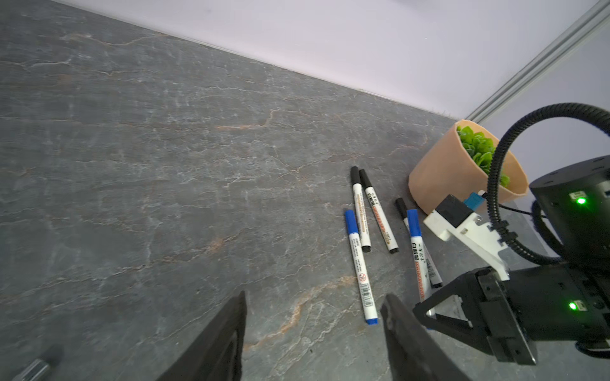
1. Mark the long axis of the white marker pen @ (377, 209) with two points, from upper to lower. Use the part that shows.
(360, 169) and (395, 252)
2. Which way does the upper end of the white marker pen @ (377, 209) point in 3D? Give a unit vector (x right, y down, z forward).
[-0.24, -0.86, 0.45]
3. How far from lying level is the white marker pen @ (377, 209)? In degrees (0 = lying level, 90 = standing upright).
0 degrees
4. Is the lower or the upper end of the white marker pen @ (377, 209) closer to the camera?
the lower end
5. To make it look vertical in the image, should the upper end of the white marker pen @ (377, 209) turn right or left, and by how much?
turn it right by 22 degrees
